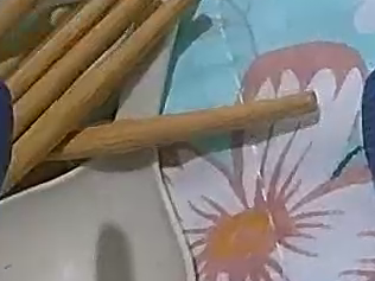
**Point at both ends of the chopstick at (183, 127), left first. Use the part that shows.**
(48, 148) and (316, 100)

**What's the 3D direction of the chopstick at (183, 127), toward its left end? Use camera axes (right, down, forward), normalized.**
[-0.94, 0.16, 0.31]

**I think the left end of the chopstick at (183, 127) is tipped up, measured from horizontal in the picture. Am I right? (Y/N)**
N

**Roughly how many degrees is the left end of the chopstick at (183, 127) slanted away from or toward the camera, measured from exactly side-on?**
19° away from the camera

